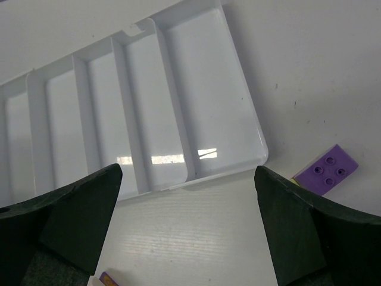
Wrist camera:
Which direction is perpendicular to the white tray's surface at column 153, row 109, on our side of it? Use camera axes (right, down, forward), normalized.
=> x=-0.31, y=-0.13, z=-0.94
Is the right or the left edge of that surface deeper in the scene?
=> left
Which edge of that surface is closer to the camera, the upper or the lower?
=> lower
